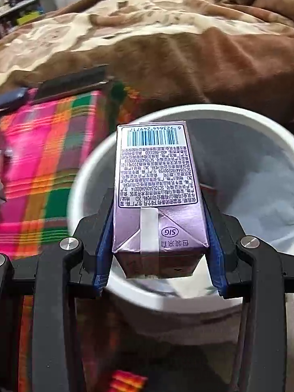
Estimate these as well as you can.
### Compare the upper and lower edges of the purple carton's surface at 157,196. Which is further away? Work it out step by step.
Normal (right, down, forward): [-0.03, -0.48, -0.88]
Result: Upper.

